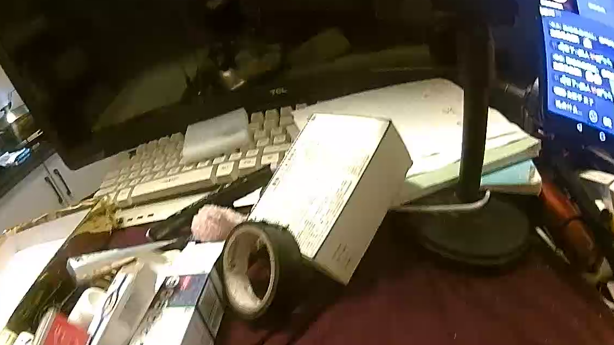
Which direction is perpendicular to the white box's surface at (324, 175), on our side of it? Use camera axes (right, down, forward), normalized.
[-0.52, -0.57, -0.64]
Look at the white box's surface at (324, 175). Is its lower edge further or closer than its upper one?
Closer.
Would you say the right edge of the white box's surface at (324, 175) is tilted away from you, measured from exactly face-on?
No.
